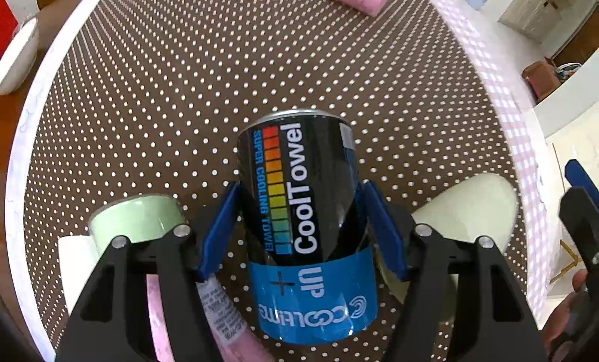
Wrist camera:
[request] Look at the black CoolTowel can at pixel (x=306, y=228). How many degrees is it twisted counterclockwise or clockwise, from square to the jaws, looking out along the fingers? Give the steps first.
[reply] Ends: upper (x=292, y=110); lower (x=320, y=343)
Axis, lower to upper (right, down, forward): x=-0.11, y=-0.98, z=0.14
Fingers: x=0.00, y=-0.48, z=0.88
Result: CCW by 8°
